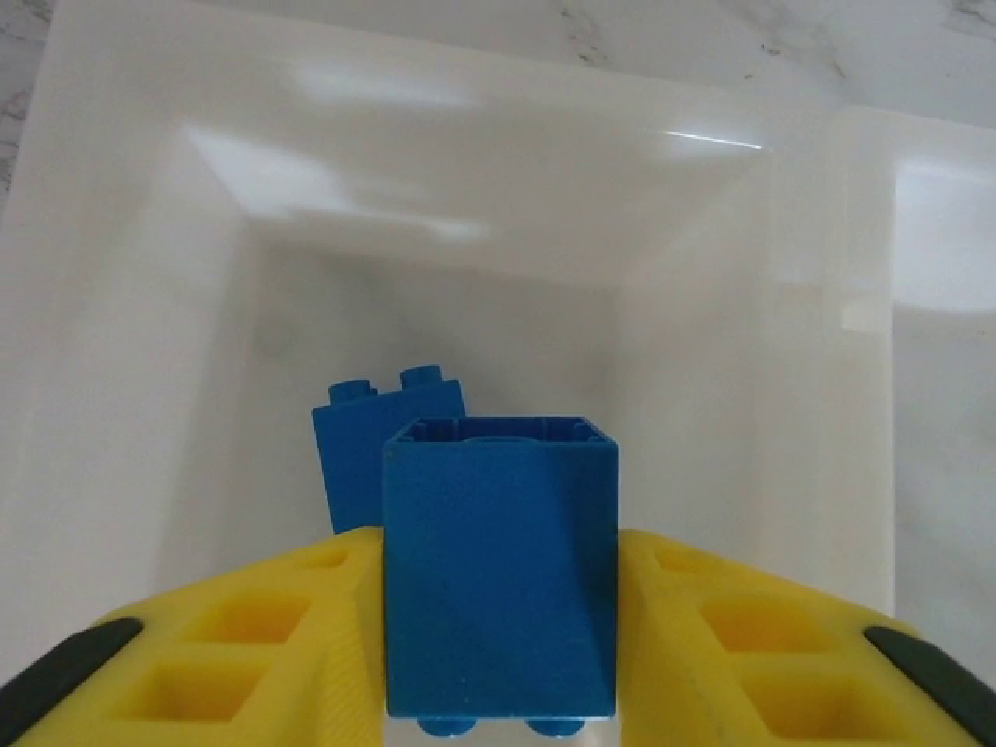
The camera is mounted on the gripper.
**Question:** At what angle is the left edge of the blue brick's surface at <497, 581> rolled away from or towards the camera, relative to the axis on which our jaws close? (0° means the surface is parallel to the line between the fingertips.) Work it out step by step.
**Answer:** Normal (right, down, forward): (0.02, -0.01, -1.00)
Line between the fingertips: (1.00, 0.01, -0.01)
Result: Towards by 2 deg.

